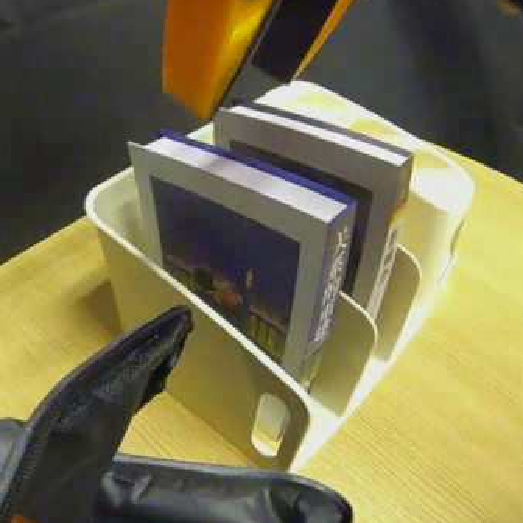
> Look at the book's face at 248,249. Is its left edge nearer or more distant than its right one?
more distant
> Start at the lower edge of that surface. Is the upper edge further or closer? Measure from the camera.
closer
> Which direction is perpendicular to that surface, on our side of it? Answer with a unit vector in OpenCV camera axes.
x=-0.65, y=0.44, z=-0.62
